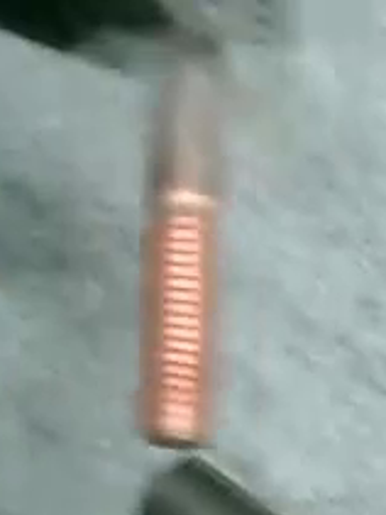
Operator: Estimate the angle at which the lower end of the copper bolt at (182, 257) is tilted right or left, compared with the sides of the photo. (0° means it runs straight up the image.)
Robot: 2 degrees left
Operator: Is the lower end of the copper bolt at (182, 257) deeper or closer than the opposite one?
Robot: Closer
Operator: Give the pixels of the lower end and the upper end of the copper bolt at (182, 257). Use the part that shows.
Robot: (175, 446) and (189, 49)
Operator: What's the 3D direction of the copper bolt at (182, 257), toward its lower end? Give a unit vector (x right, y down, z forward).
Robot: x=-0.07, y=0.93, z=-0.36
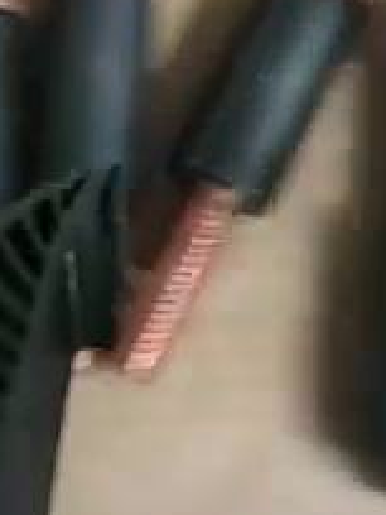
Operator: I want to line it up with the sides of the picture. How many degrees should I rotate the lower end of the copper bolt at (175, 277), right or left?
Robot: Turn it 27 degrees right
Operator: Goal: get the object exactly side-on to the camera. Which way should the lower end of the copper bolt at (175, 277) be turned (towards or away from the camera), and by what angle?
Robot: Turn it 2 degrees towards the camera
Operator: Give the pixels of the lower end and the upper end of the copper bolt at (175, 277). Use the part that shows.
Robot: (126, 374) and (223, 185)
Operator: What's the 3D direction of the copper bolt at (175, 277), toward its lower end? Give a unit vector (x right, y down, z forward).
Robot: x=-0.47, y=0.88, z=0.01
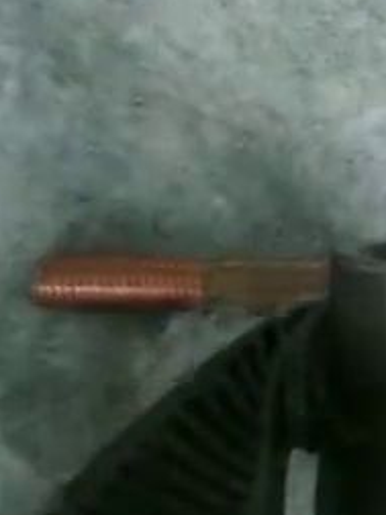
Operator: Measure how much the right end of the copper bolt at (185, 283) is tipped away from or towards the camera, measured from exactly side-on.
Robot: 0 degrees
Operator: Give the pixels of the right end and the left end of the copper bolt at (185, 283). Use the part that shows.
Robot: (325, 286) and (31, 280)
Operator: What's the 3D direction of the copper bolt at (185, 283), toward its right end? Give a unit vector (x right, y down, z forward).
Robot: x=1.00, y=0.05, z=0.00
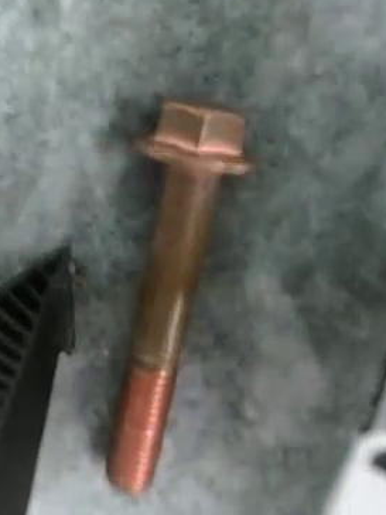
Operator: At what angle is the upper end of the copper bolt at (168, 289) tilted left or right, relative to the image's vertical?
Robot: 12 degrees right
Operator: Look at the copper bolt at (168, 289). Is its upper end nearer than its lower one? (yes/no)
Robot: Yes
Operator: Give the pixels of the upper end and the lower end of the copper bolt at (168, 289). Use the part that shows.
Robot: (208, 106) and (125, 492)
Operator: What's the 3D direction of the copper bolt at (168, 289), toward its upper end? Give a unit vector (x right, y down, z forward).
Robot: x=0.21, y=-0.93, z=-0.30
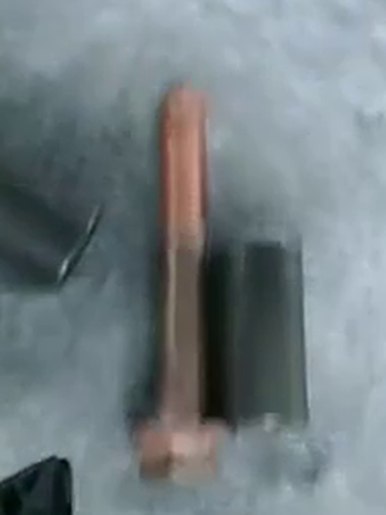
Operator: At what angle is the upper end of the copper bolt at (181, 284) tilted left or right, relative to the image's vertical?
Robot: 1 degree right
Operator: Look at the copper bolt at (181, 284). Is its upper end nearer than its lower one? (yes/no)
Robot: No
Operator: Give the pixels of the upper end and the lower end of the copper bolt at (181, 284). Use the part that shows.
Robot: (184, 86) and (178, 479)
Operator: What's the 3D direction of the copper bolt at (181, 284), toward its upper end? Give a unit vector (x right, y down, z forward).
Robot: x=0.01, y=-0.95, z=0.32
